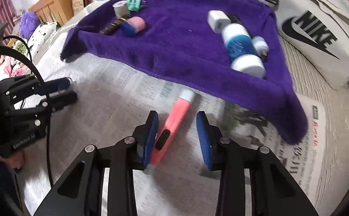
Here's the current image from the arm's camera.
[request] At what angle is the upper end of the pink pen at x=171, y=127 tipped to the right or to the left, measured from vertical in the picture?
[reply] right by 26 degrees
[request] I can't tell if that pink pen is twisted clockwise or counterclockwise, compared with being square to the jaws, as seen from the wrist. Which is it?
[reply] CW
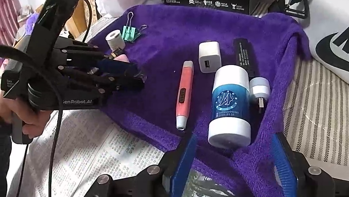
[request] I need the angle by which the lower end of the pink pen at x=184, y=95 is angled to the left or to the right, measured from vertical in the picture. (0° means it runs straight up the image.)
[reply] left by 7 degrees
